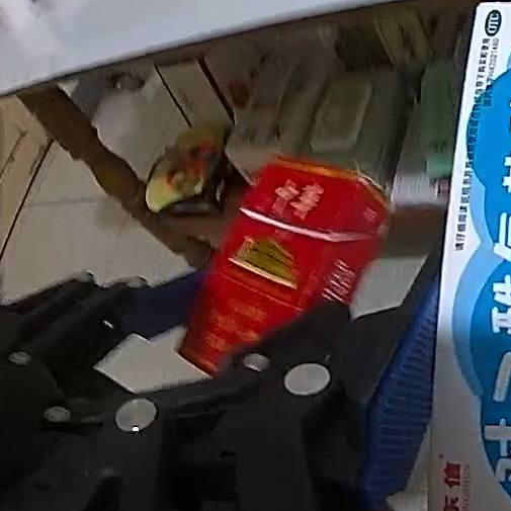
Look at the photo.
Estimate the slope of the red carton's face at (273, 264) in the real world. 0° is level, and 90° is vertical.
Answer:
6 deg.
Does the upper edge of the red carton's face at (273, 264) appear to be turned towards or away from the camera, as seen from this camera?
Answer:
Away from the camera.
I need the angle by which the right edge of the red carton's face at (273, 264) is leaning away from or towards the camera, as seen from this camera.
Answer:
Towards the camera by 42 deg.
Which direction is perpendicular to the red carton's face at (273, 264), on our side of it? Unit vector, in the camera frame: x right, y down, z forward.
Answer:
[-0.63, -0.40, -0.66]
